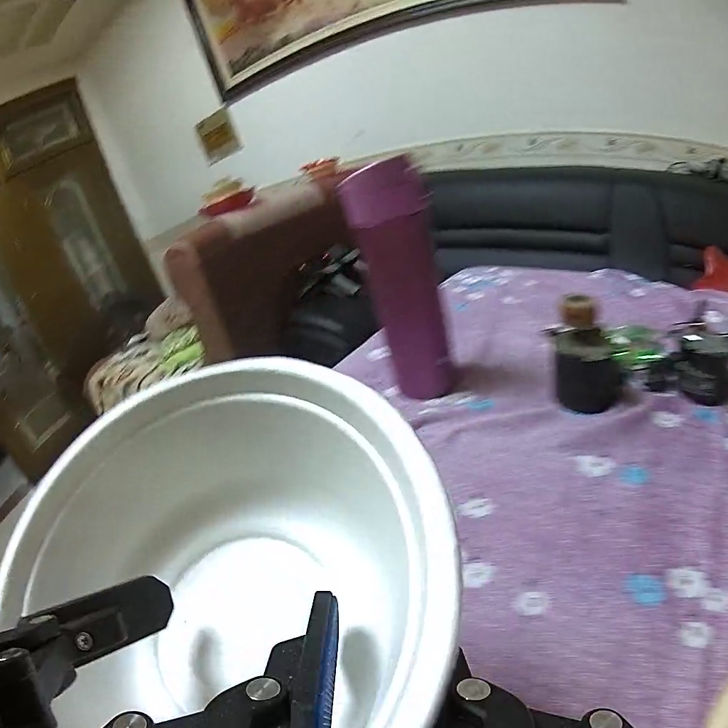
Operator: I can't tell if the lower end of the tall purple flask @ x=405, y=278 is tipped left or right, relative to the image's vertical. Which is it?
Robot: Right
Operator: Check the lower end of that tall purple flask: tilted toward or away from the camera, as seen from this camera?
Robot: Away
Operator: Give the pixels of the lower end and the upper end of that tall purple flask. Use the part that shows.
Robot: x=428, y=399 and x=376, y=160
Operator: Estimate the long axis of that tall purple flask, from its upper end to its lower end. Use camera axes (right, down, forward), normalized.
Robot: [0.23, 0.86, 0.46]
